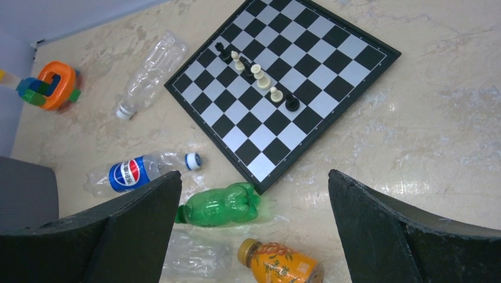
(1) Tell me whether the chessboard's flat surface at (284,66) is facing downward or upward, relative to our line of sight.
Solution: upward
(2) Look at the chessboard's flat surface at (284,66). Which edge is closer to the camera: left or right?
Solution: the right edge
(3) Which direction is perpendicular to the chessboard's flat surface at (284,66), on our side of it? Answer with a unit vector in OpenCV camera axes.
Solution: x=-0.33, y=-0.28, z=-0.90
